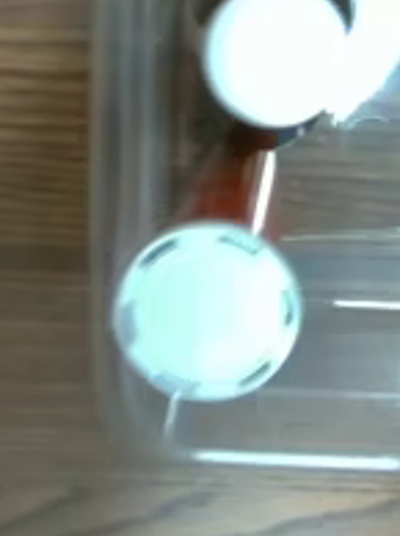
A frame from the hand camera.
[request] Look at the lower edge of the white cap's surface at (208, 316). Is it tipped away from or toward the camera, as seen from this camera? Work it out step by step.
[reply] Normal (right, down, forward): (-0.13, 0.26, -0.96)
Result: away
